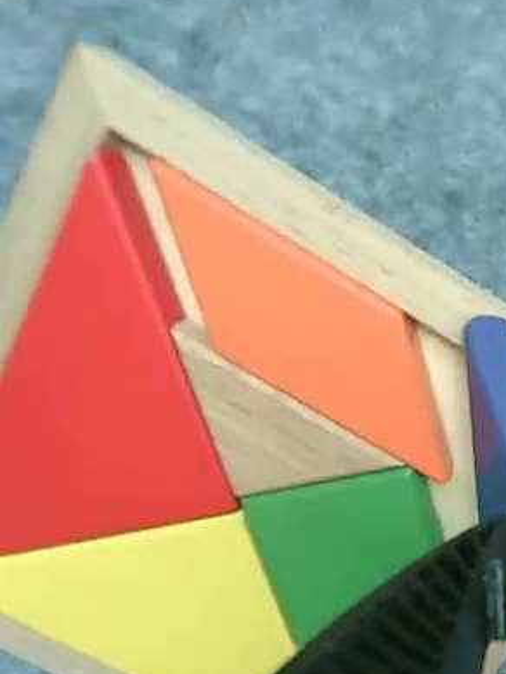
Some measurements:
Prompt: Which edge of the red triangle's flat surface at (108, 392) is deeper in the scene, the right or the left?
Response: the left edge

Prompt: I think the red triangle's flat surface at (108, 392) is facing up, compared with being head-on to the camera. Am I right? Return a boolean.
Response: false

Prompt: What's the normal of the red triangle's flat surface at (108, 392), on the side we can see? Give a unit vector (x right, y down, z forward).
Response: [-0.40, 0.26, -0.88]

